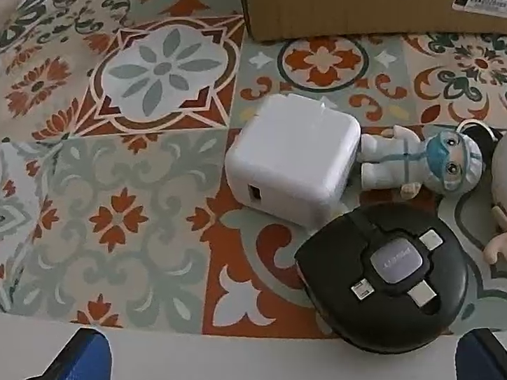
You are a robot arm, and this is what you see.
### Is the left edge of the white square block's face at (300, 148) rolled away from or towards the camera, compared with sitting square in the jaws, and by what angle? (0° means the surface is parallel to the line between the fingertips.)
away by 3 degrees

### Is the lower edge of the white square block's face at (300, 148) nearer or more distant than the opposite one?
nearer

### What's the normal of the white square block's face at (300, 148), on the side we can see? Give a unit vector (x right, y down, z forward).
x=-0.10, y=-0.52, z=-0.85

